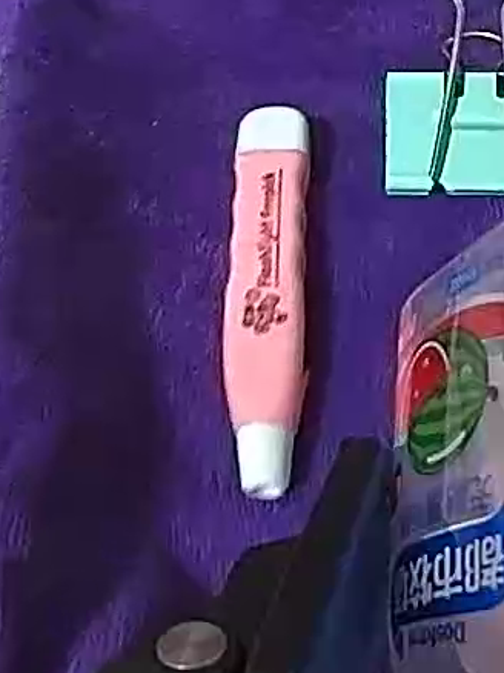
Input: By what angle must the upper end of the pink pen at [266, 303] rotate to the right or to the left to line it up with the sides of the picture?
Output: Turn it left by 2 deg.
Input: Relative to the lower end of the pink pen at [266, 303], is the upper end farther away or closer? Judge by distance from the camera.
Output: Farther away.
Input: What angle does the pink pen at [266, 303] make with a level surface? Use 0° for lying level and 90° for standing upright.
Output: 1 deg.
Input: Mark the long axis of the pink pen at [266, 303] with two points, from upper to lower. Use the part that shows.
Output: [275, 106] and [264, 500]
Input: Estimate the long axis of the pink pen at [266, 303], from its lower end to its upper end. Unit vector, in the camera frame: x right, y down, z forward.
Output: x=0.03, y=-0.89, z=0.45
